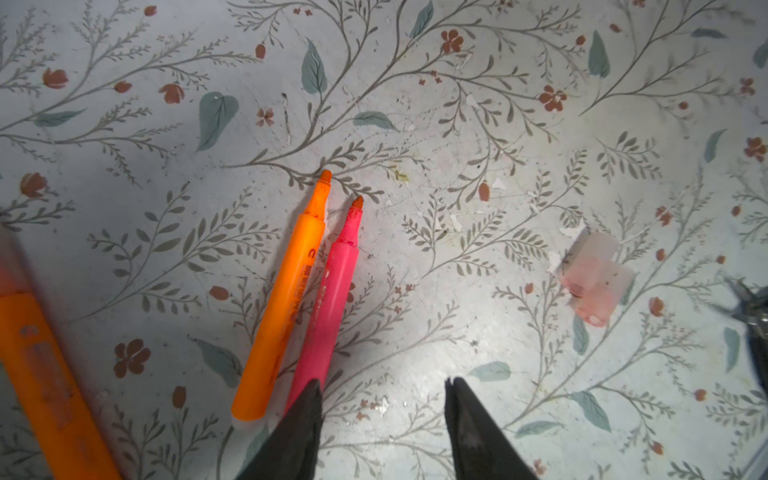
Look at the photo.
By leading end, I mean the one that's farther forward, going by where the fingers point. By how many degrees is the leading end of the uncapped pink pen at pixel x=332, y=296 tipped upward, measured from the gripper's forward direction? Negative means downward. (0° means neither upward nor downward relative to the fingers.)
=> 55
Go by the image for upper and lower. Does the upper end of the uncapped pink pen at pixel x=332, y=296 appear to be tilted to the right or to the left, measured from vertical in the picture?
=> To the right
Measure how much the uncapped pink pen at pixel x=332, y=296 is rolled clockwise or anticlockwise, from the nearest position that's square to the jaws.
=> 19° clockwise
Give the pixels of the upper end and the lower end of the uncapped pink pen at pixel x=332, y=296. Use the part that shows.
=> x=361, y=196 and x=298, y=417
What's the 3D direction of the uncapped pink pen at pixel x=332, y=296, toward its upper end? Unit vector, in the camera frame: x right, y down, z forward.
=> [0.27, -0.95, 0.14]
